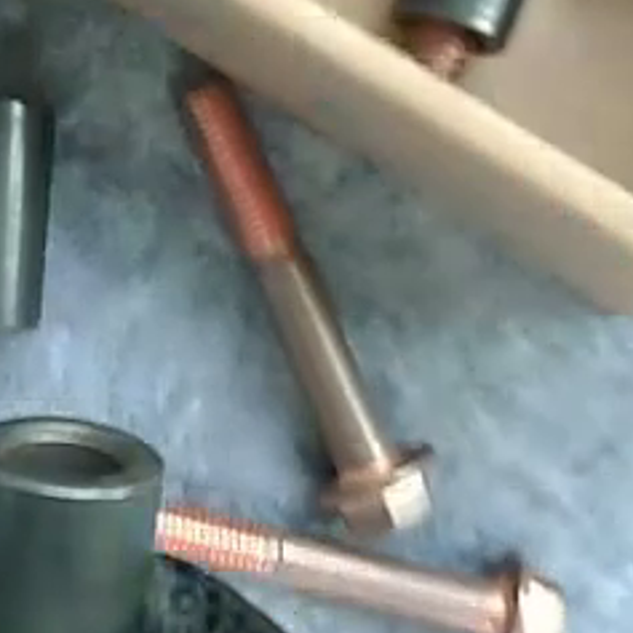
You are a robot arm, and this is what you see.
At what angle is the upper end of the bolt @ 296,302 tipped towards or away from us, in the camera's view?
2° towards
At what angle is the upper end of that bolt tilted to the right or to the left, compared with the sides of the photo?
24° left
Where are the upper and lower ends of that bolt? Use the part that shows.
197,75 and 397,530
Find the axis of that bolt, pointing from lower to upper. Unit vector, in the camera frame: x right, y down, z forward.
[-0.40, -0.92, -0.05]
